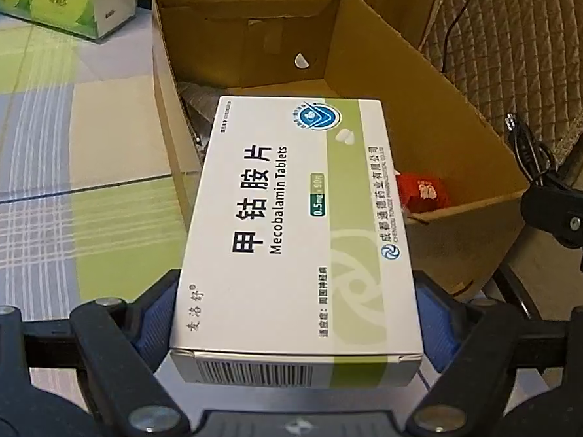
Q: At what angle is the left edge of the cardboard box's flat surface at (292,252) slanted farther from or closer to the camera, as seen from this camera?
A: 0°.
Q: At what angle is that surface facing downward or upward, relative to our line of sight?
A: Upward by 37°.
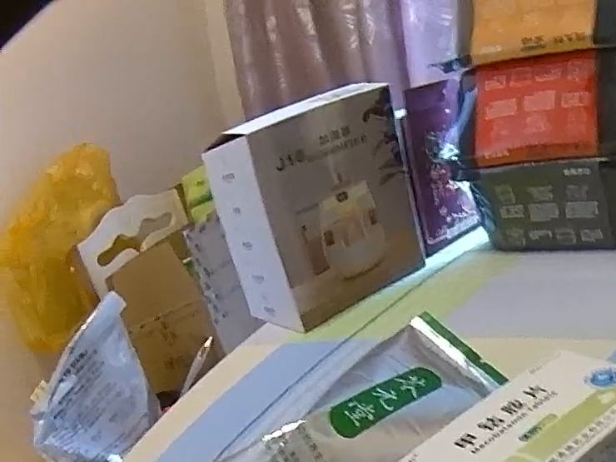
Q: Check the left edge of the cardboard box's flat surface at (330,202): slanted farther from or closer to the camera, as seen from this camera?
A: Closer to the camera.
